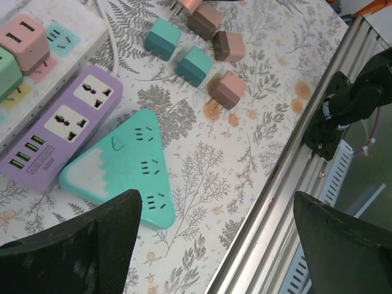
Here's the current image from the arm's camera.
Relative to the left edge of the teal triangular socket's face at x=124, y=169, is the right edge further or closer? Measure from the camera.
further
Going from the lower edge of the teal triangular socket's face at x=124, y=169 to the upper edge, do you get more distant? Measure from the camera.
yes
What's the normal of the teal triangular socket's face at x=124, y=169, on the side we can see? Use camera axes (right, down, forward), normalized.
x=0.52, y=-0.26, z=-0.81
